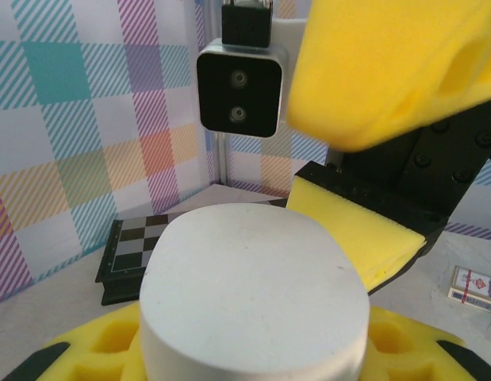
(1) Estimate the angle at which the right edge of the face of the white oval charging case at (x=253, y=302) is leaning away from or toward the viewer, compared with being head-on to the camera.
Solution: Away by 6 deg
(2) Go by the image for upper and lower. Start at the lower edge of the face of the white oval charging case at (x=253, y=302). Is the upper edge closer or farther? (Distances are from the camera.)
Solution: Farther
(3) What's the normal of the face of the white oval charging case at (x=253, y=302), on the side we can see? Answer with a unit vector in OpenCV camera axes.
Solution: (0.06, -0.87, -0.50)
